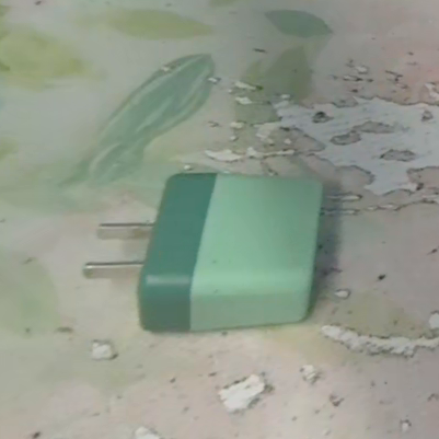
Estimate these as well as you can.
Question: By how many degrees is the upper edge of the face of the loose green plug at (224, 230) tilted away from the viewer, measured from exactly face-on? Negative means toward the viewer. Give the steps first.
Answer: Normal (right, down, forward): [-0.05, -0.56, -0.82]
Result: 34

